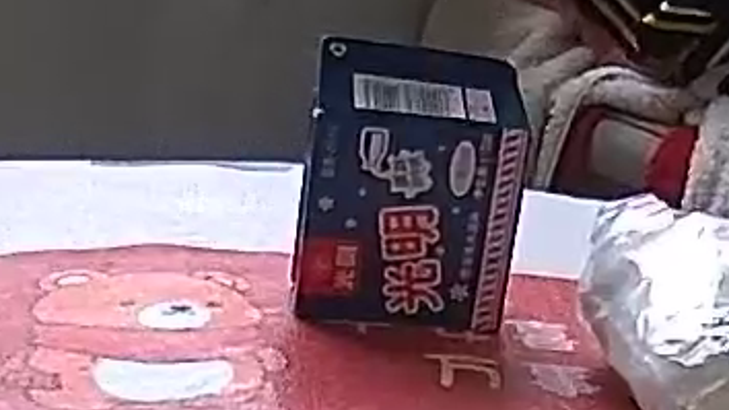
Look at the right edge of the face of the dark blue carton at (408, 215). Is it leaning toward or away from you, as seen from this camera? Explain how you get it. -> Normal (right, down, forward): (0.11, 0.28, -0.95)
Result: Away.
